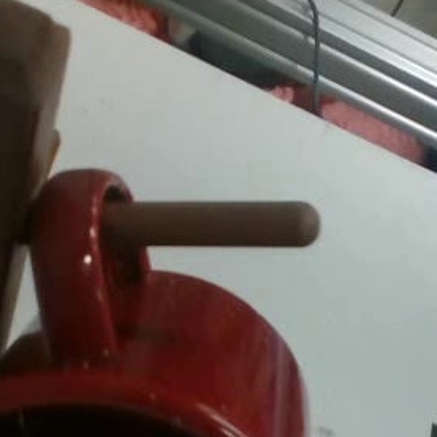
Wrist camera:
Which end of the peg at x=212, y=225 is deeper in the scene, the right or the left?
the left end
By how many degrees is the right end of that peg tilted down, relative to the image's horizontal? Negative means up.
0
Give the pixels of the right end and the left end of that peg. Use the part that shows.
x=320, y=224 and x=102, y=225
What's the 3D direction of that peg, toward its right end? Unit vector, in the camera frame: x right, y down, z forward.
(0.94, -0.01, -0.33)
